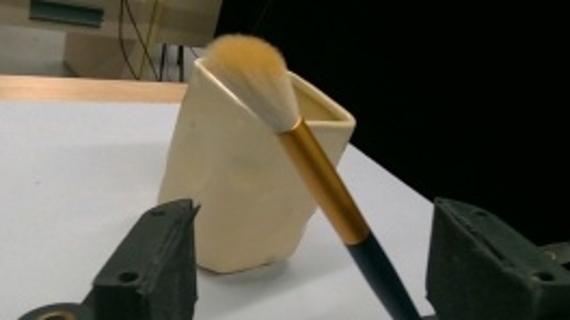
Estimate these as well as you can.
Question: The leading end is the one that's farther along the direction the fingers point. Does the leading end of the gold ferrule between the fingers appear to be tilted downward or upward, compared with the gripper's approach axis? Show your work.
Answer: Ends: lower (360,241); upper (289,126)
Axis, upper to lower (right, down, forward): [0.48, 0.73, 0.49]
Fingers: [-0.04, -0.22, 0.97]
Result: Downward.

